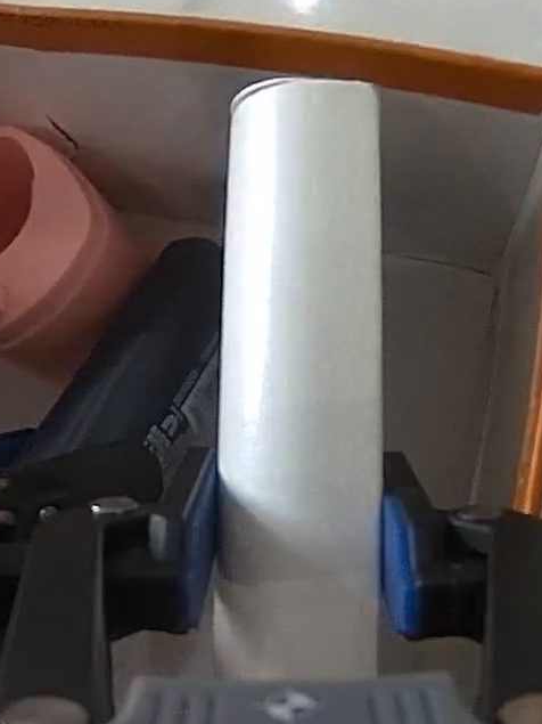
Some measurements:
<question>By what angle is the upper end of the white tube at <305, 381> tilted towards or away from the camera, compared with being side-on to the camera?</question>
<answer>6 degrees away</answer>
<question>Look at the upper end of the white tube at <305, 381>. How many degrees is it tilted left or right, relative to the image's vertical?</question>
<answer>3 degrees right</answer>
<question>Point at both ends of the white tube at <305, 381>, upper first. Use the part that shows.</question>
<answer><320, 78> and <290, 682></answer>
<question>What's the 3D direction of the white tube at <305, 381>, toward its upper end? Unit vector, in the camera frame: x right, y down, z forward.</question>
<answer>[0.06, -0.99, 0.11]</answer>
